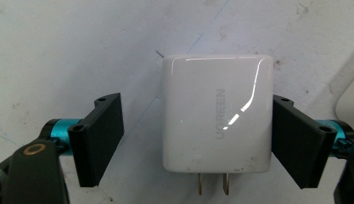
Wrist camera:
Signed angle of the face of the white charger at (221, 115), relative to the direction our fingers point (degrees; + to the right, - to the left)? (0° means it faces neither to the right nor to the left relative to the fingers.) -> -2
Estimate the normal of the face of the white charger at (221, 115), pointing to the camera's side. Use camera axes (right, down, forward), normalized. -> (-0.02, 0.04, -1.00)
